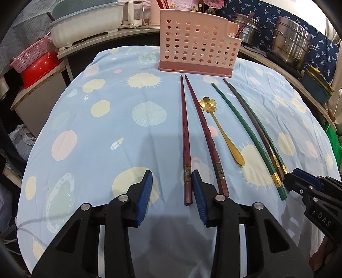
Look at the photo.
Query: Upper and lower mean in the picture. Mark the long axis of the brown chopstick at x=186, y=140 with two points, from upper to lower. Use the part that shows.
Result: x=181, y=75 and x=188, y=205
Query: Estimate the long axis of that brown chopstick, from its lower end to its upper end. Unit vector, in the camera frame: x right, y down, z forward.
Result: x=0.03, y=-0.79, z=0.61
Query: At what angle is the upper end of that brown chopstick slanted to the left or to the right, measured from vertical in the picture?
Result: 3° left
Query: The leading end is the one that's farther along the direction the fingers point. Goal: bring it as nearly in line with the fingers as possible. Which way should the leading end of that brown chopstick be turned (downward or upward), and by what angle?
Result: turn it 37° down
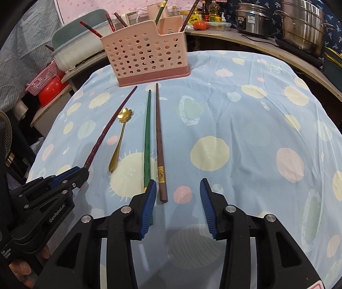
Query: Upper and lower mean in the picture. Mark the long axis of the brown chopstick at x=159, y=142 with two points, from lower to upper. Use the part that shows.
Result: x=164, y=202 and x=157, y=83
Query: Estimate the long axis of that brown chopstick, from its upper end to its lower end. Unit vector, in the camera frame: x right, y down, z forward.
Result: x=0.10, y=0.78, z=-0.62
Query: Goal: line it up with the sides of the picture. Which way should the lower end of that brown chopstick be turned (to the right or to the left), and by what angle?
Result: turn it 4° left
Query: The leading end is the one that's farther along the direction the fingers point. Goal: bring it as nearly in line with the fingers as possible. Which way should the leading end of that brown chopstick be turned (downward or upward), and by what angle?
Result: turn it 39° down
